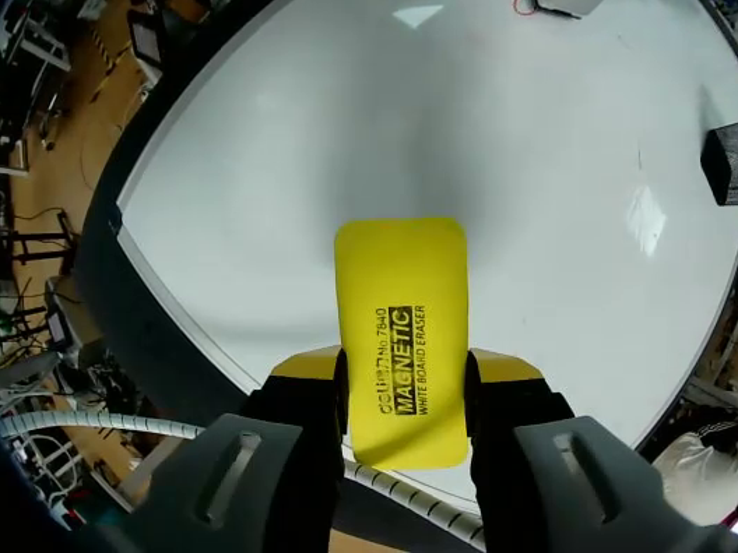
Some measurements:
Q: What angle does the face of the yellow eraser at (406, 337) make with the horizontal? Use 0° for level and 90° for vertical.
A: 10°.
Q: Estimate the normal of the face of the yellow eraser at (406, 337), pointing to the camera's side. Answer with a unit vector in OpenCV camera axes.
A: x=-0.10, y=0.01, z=-0.99
